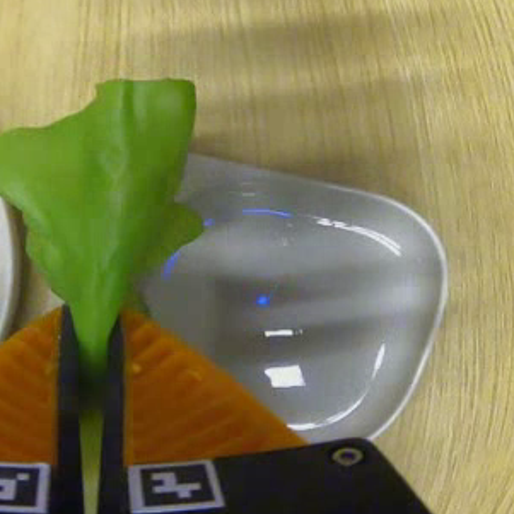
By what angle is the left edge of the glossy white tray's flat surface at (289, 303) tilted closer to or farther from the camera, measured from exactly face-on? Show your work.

Normal (right, down, forward): x=0.04, y=-0.02, z=-1.00
Result: 5 degrees closer to the camera

